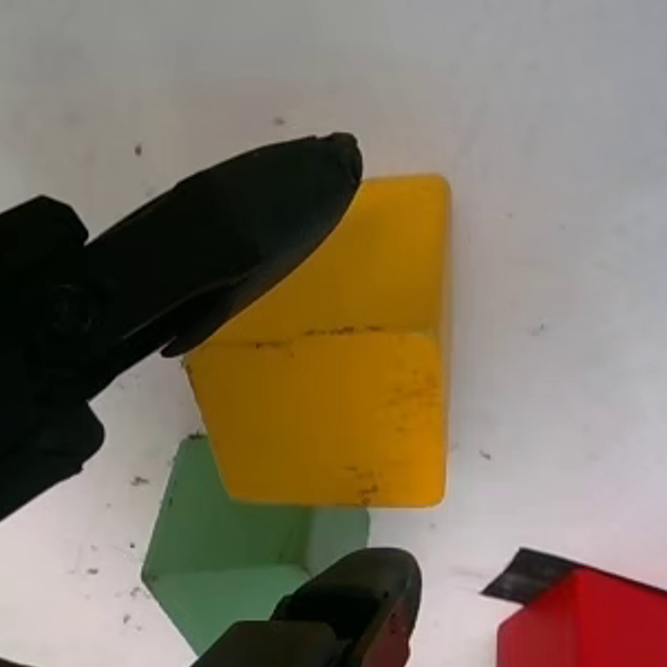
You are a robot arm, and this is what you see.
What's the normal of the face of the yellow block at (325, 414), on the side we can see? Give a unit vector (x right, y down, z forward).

x=-0.16, y=0.61, z=-0.77

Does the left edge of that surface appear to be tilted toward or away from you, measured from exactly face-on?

away

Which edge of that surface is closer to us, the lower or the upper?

upper

